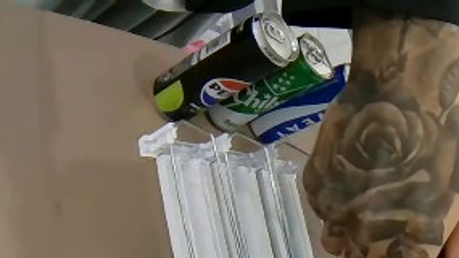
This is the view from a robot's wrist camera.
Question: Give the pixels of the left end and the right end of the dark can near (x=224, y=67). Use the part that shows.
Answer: (x=160, y=111) and (x=290, y=27)

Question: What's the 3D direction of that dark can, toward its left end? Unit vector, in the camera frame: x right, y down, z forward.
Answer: (-0.72, 0.43, 0.55)

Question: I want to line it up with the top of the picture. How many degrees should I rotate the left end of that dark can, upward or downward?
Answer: turn it upward by 33°

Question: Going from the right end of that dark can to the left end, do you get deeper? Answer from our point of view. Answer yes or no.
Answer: yes

